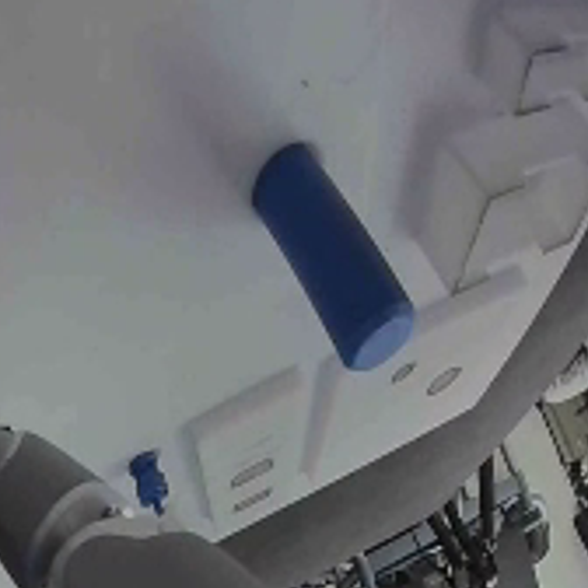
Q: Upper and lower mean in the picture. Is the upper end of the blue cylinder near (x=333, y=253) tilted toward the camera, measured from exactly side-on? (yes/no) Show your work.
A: Ends: upper (x=268, y=159); lower (x=391, y=354)
Axis, lower to upper (right, down, forward): x=-0.51, y=-0.73, z=0.45
Result: no
